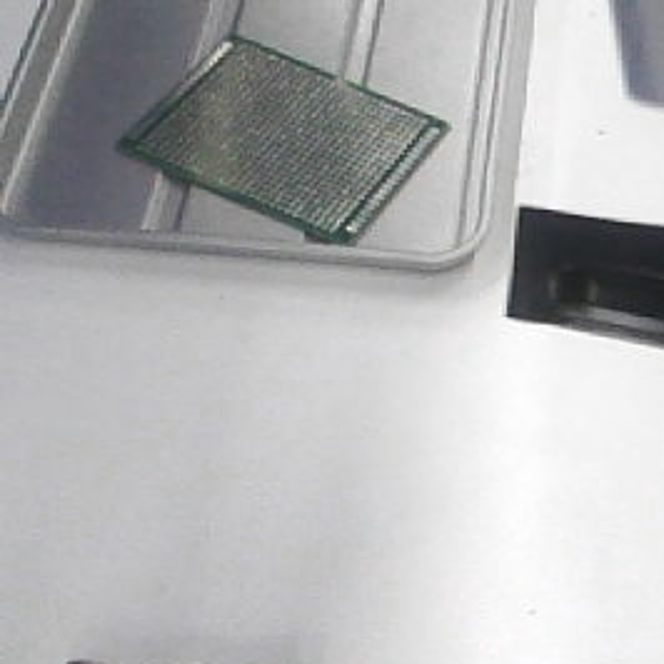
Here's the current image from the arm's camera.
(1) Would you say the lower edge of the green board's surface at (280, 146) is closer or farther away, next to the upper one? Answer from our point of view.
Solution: closer
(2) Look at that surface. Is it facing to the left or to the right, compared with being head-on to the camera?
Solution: to the left
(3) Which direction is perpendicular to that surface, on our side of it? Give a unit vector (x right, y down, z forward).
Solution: x=-0.16, y=-0.62, z=-0.77
